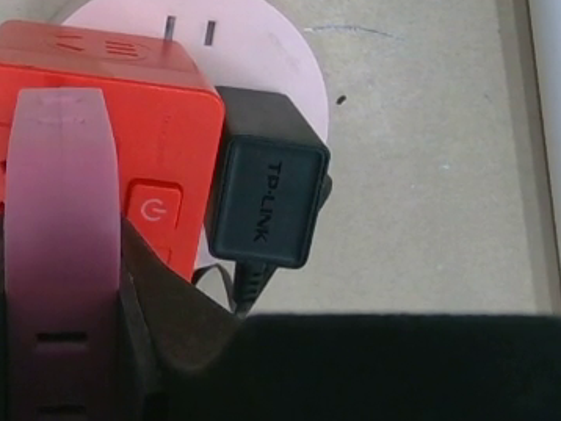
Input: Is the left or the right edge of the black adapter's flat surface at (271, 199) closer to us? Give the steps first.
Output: Normal (right, down, forward): [0.23, 0.38, -0.90]
Result: left
